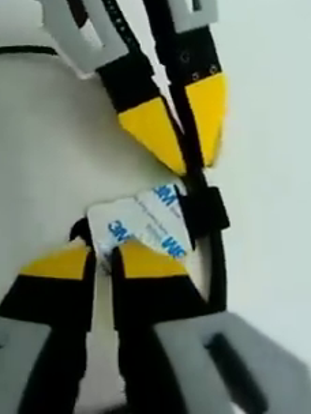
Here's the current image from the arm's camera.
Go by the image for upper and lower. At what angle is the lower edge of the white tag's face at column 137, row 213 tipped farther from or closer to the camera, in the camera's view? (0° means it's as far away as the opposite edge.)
6° closer to the camera
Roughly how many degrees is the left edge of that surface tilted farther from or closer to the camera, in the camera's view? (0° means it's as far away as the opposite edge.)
7° farther from the camera
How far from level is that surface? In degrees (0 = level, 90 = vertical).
15°
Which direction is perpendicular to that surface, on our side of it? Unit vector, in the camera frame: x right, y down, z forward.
(-0.06, -0.12, -0.99)
